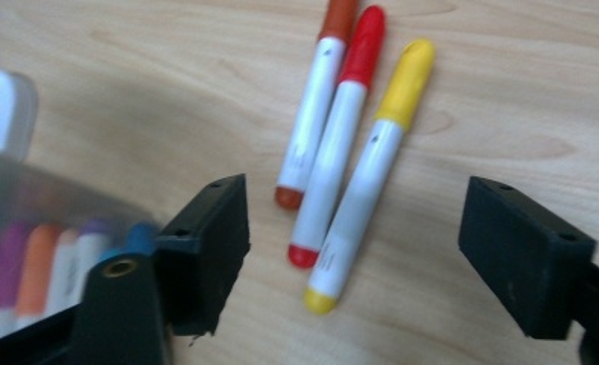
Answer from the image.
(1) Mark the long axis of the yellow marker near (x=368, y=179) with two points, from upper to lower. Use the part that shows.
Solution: (x=426, y=40) and (x=313, y=312)
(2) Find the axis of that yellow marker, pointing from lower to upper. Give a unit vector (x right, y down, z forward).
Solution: x=0.40, y=-0.91, z=0.09
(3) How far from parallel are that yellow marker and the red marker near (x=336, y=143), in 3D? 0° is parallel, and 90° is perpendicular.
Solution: 7°
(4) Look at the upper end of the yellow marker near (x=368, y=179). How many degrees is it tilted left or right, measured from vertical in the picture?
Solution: 23° right
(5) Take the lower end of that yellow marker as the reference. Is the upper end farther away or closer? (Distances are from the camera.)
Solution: Farther away
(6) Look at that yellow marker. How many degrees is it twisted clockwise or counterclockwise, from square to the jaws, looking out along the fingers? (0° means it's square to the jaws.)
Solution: 25° clockwise
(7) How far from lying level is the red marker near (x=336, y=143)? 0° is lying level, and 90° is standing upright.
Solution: 0°
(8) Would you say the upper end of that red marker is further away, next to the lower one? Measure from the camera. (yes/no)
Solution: Yes
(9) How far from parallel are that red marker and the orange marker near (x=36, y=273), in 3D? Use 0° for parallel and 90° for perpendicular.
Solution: 19°
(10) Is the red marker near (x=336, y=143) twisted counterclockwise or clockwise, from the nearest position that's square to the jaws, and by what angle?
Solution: 19° clockwise
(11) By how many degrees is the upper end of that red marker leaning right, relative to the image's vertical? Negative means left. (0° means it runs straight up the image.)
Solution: 17
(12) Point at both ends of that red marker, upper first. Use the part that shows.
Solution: (x=378, y=7) and (x=298, y=266)
